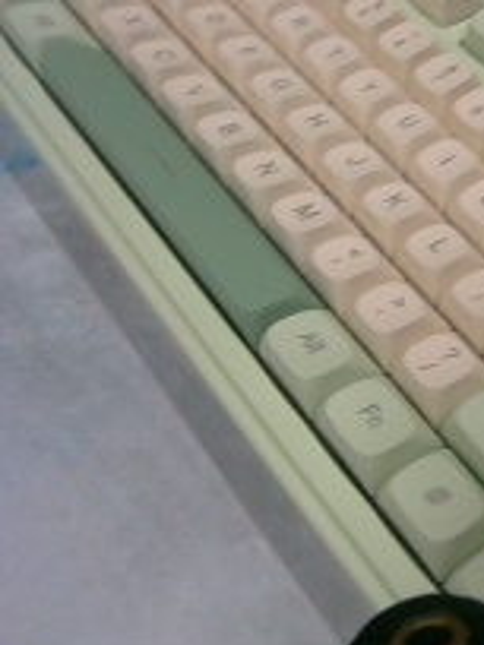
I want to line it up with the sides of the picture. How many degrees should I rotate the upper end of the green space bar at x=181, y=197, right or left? turn it right by 39°
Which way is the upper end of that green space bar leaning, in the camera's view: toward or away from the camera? away
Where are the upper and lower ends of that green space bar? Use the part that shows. x=47, y=33 and x=284, y=327
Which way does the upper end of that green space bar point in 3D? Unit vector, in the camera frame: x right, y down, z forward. [-0.40, -0.62, 0.67]
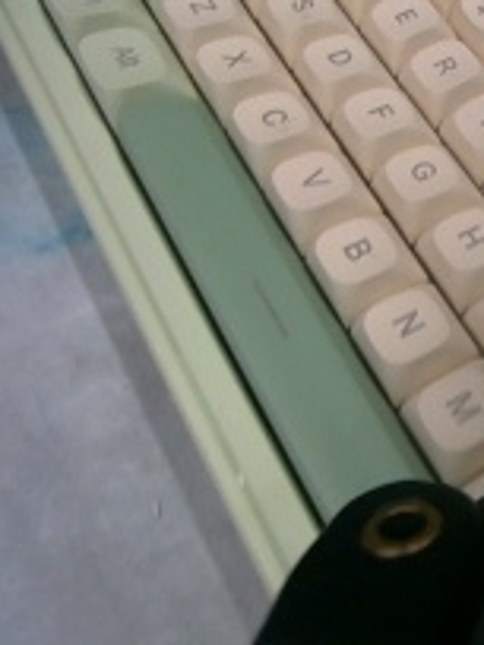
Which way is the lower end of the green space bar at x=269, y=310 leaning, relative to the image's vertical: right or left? right
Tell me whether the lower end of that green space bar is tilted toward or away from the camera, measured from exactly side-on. toward
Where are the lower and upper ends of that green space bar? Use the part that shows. x=383, y=510 and x=144, y=87
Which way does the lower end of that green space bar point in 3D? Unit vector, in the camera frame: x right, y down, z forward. [0.37, 0.76, -0.53]
